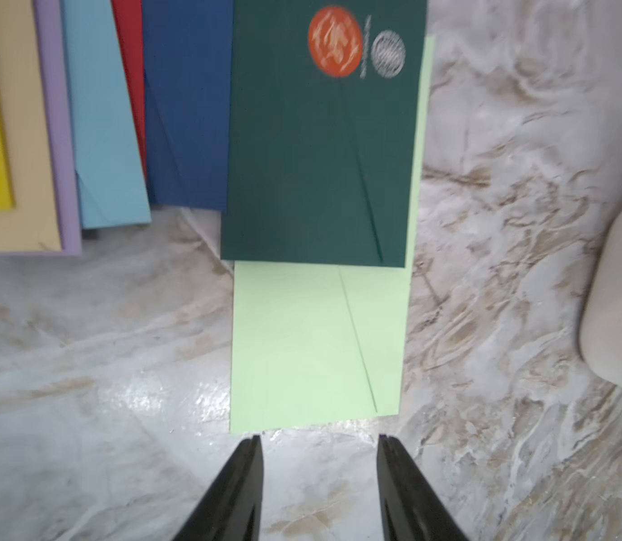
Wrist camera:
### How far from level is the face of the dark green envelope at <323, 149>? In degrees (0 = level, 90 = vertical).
1 deg

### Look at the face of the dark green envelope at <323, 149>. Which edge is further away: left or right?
right

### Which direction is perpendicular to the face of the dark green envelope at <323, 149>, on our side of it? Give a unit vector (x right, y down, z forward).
x=0.27, y=0.12, z=-0.96

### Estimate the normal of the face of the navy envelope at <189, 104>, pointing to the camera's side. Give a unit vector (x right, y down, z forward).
x=0.25, y=0.12, z=-0.96

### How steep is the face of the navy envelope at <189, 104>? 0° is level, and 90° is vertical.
1 deg

